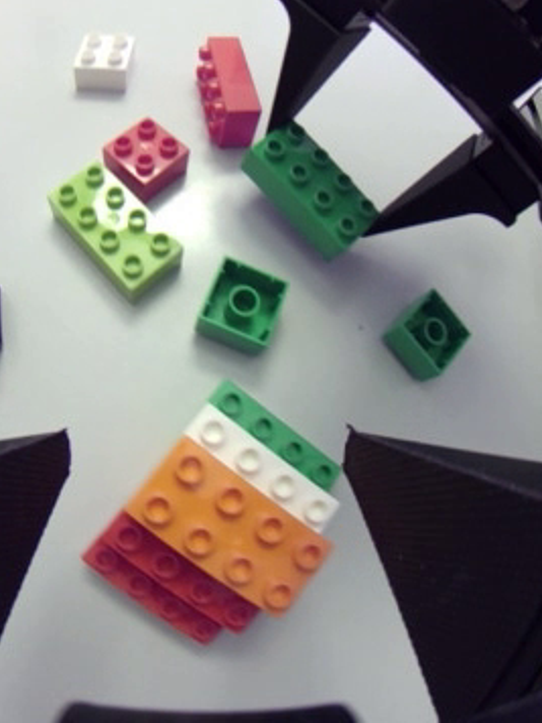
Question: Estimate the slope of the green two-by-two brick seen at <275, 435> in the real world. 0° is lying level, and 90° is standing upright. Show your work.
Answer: Ends: right <335, 481>; left <216, 388>
Axis, left to right (right, down, forward): x=0.78, y=0.62, z=0.07
Up: x=0.25, y=-0.21, z=-0.94
Result: 0 degrees

